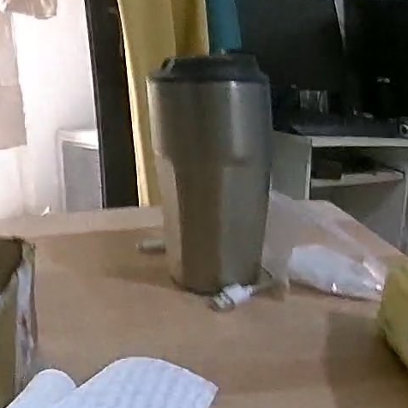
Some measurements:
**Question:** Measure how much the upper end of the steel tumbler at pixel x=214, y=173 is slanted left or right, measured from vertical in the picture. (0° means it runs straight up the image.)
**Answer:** 0°.

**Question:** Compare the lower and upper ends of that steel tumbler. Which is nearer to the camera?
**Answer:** The upper end.

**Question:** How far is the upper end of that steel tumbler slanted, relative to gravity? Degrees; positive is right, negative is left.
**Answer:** 1

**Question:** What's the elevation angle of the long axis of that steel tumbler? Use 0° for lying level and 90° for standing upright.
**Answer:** 87°.

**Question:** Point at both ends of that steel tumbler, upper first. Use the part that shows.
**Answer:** x=210, y=50 and x=209, y=297

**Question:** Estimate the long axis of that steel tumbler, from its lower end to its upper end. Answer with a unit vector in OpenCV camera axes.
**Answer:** x=0.04, y=-0.95, z=-0.32

